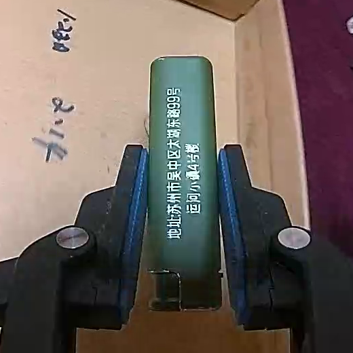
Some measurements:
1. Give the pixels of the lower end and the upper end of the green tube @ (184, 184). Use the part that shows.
(184, 310) and (183, 56)
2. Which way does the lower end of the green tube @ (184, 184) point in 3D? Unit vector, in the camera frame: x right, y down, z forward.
(0.00, 0.97, -0.25)
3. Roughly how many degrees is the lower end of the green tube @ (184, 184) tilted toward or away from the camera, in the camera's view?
Toward by 15 degrees.
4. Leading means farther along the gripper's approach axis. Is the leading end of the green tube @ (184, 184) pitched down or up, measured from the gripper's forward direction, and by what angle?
Up by 43 degrees.
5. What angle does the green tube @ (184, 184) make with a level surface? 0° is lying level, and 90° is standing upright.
1 degree.
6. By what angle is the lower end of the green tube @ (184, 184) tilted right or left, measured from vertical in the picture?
0 degrees.
